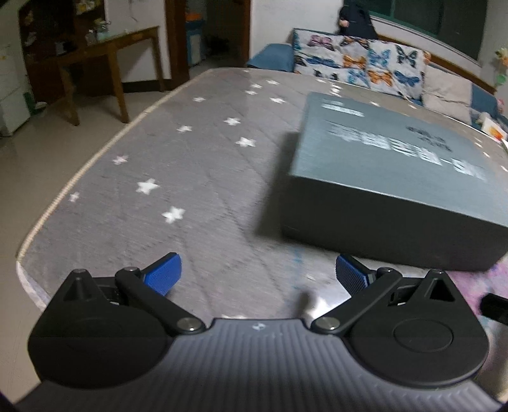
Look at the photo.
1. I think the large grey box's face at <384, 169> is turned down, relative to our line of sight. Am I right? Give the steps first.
Normal (right, down, forward): x=0.02, y=-0.69, z=-0.73
Result: nope
